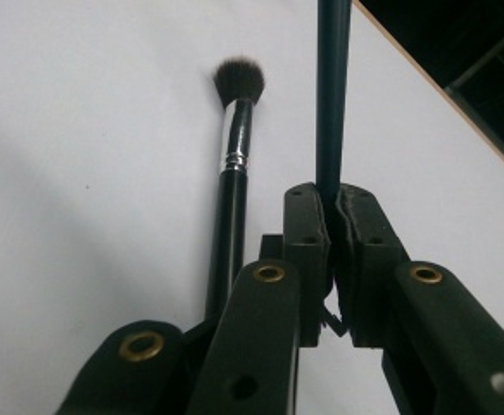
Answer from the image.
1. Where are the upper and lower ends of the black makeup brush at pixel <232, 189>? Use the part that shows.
<243, 57> and <221, 317>
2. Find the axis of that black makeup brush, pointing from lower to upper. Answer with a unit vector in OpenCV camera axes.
x=0.03, y=-0.80, z=0.59
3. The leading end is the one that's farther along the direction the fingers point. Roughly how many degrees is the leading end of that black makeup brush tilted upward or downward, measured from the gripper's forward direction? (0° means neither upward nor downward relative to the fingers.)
upward by 36 degrees
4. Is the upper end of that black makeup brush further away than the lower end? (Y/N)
Y
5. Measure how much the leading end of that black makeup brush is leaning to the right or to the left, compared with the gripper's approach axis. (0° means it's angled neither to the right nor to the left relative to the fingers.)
to the left by 3 degrees
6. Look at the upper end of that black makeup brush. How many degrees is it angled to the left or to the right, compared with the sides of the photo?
to the right by 5 degrees
